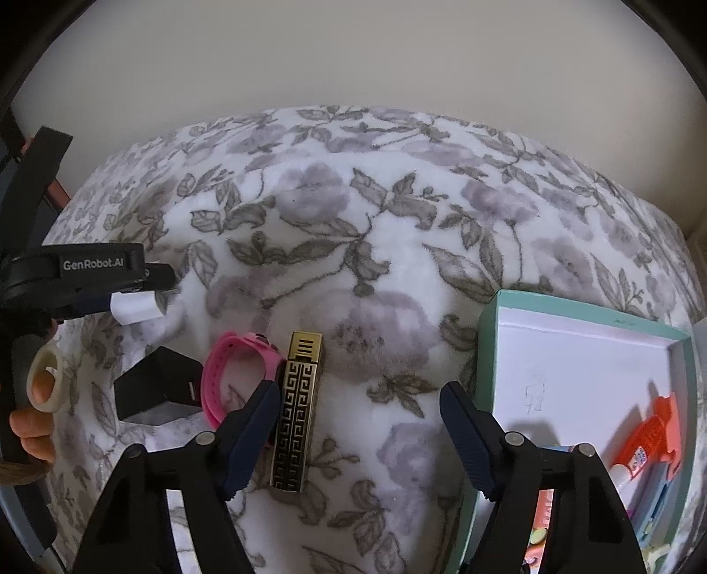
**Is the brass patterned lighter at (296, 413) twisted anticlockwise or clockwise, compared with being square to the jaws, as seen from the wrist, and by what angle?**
Clockwise by 8 deg.

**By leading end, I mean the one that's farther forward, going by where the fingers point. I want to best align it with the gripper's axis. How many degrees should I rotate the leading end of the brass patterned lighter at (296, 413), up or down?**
Turn it down by 51 deg.

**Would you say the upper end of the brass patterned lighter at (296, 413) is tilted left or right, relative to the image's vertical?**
Right.

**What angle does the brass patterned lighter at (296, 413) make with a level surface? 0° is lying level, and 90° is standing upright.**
0 deg.

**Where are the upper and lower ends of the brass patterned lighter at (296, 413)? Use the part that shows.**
(309, 331) and (285, 494)

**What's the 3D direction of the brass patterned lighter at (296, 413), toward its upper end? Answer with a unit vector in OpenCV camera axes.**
(0.12, -0.87, 0.49)

